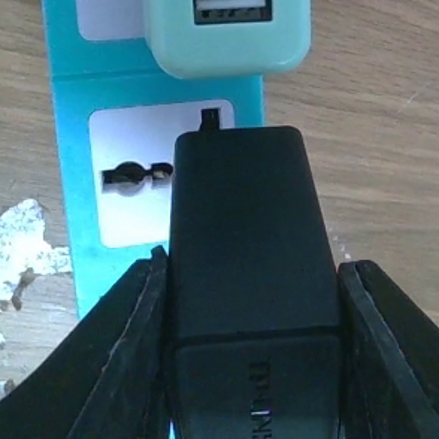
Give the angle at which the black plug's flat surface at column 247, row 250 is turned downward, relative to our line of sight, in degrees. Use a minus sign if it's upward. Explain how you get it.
Normal (right, down, forward): x=-0.05, y=-0.70, z=-0.71
Result: -41

